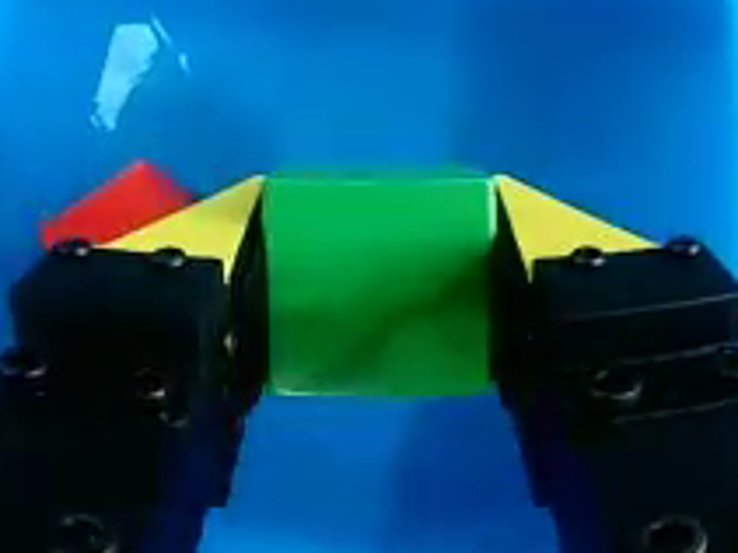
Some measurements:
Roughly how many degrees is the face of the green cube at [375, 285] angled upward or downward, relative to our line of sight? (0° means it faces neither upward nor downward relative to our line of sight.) down by 6°
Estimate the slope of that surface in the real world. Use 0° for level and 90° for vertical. 14°
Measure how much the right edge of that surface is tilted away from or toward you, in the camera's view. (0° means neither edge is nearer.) away by 1°
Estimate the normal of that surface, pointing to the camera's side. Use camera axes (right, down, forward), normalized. [0.01, 0.08, -1.00]
